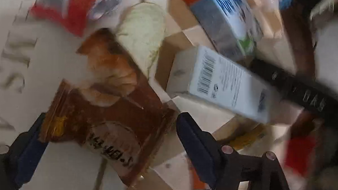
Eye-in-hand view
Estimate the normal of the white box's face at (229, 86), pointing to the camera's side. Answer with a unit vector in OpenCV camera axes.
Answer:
(0.40, 0.02, -0.91)
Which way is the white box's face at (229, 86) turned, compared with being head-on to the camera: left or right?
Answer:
Right
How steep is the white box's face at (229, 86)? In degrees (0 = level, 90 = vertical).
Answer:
2 deg
